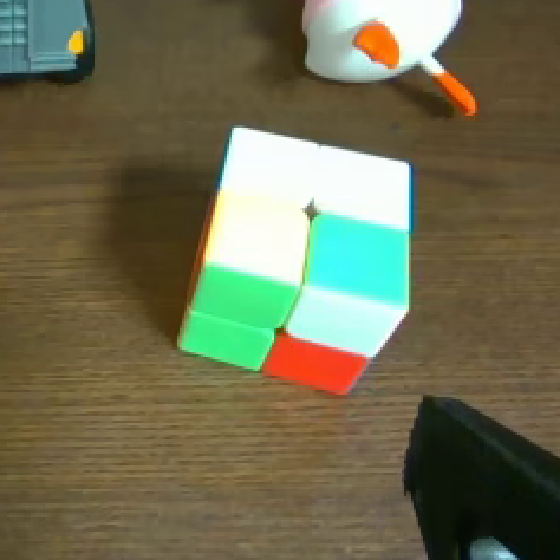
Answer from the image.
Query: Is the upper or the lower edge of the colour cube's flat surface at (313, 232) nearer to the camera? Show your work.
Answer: Normal (right, down, forward): [0.24, -0.52, -0.82]
Result: Lower.
